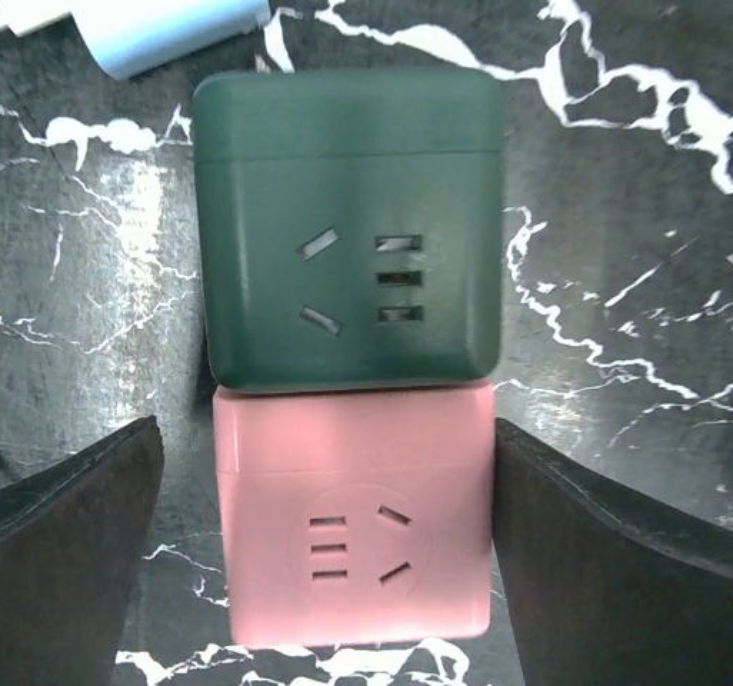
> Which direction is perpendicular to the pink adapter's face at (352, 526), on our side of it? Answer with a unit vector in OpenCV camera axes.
(0.09, 0.13, -0.99)
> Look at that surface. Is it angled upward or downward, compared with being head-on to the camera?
Downward.
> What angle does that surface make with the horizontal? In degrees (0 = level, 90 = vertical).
6 degrees.
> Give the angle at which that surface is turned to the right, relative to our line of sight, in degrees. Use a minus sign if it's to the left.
4
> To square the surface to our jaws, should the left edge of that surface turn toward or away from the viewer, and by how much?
Turn it 1 degree away from the viewer.
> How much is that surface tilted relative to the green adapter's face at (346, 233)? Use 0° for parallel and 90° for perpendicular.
1 degree.
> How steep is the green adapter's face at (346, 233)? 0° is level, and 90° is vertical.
6 degrees.
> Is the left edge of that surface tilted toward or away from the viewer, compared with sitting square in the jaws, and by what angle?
0 degrees.
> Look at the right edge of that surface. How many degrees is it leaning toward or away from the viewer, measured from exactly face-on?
3 degrees away from the viewer.
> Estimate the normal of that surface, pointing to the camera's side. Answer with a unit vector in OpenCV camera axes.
(0.09, 0.15, -0.99)
